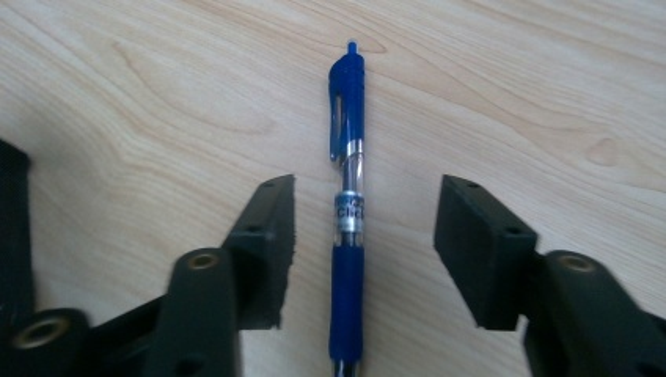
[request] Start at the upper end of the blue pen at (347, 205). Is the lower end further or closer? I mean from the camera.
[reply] closer
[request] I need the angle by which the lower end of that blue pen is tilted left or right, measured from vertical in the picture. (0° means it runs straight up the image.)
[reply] left by 1°
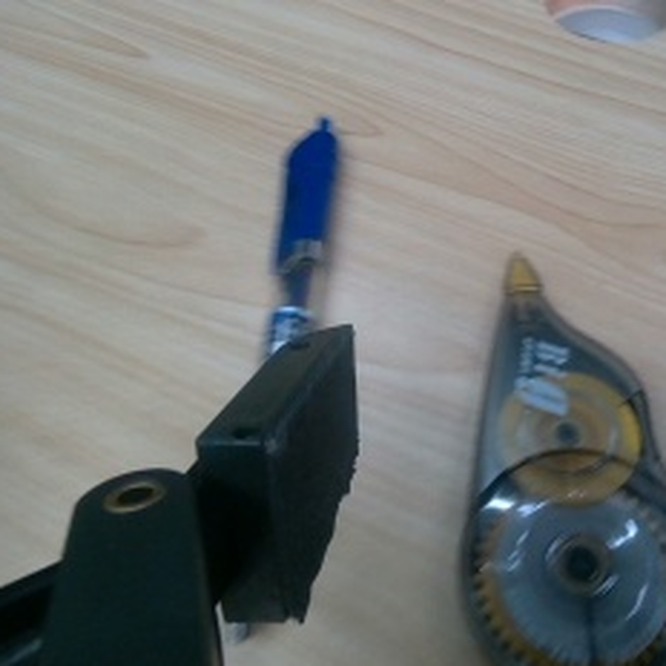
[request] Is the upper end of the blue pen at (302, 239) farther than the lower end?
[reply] yes
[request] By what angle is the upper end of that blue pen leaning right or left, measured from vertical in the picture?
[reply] right by 8°
